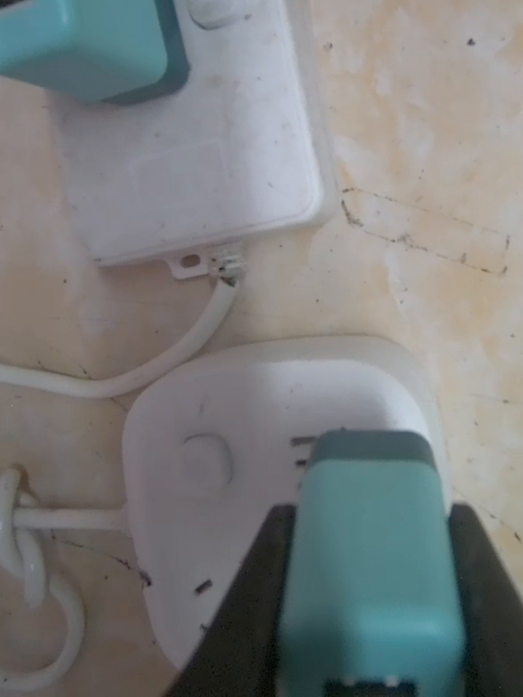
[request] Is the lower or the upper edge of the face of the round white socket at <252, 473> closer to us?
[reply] Upper.
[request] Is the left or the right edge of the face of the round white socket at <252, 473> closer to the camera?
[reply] Right.
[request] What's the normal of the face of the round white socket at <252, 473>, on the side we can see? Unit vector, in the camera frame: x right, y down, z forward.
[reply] x=-0.38, y=0.26, z=-0.89
